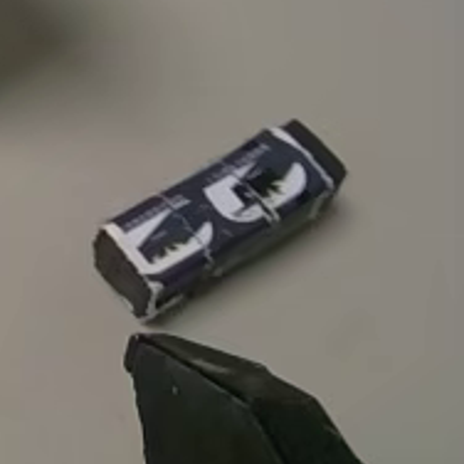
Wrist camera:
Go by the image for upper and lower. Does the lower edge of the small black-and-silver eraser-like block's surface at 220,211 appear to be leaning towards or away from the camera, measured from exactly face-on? Towards
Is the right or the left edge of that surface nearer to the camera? Left
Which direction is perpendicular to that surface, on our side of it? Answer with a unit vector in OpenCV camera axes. (0.25, -0.43, -0.87)
